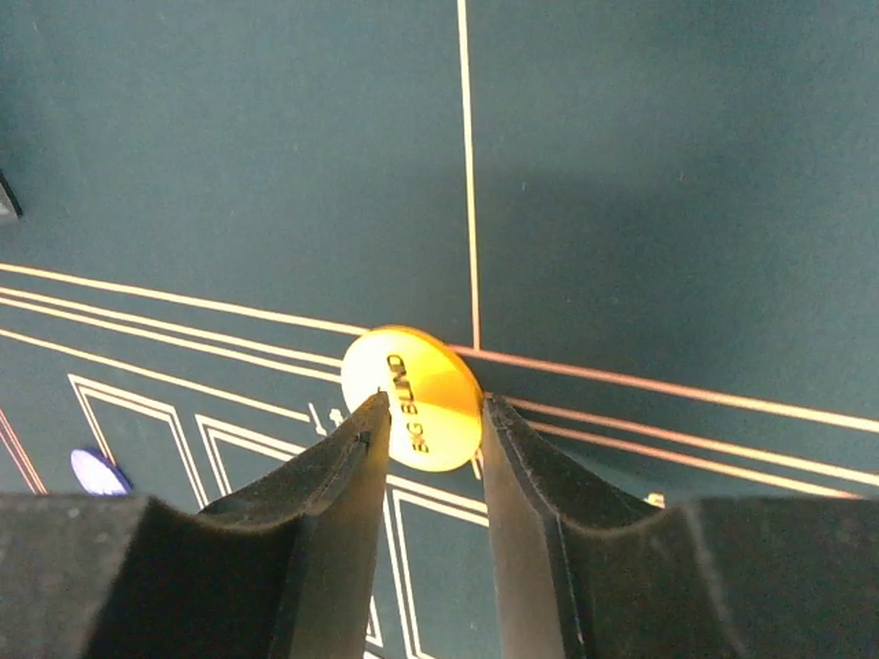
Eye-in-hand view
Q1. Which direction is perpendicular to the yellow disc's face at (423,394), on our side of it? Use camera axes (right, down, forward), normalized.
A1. (-0.45, 0.43, -0.78)

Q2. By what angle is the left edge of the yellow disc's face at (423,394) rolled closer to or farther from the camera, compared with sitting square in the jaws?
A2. Farther by 27 degrees.

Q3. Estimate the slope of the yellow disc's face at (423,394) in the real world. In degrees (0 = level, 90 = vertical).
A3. 0 degrees.

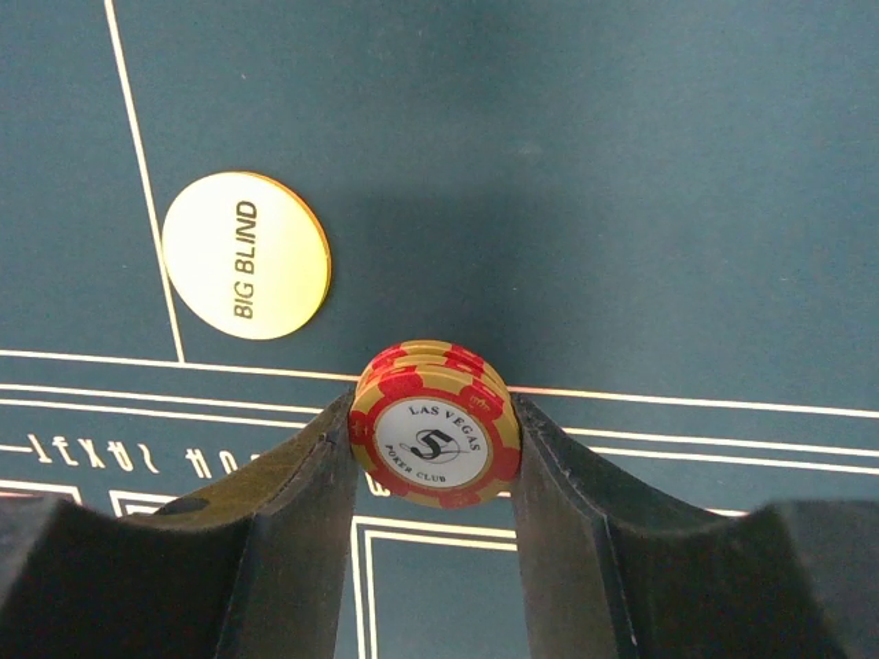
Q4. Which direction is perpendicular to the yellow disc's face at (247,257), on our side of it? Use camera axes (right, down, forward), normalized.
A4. (-0.09, 0.39, -0.92)

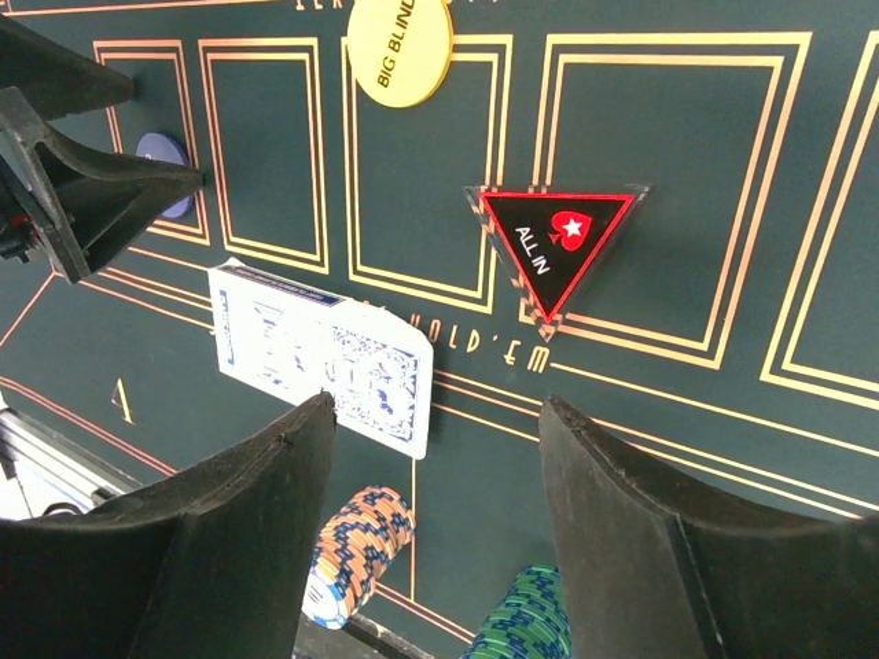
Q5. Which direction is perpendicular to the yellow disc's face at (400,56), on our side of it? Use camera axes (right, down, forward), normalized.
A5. (-0.51, 0.32, -0.80)

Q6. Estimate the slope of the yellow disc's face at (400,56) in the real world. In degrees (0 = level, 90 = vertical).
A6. 1 degree.

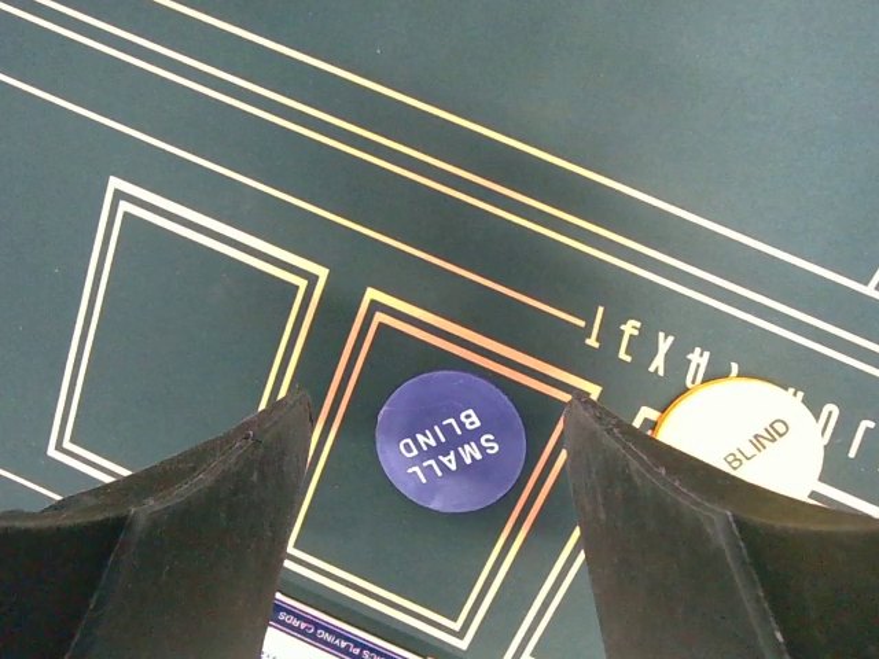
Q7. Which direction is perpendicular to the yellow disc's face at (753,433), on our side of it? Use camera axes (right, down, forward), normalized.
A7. (-0.14, 0.17, -0.98)

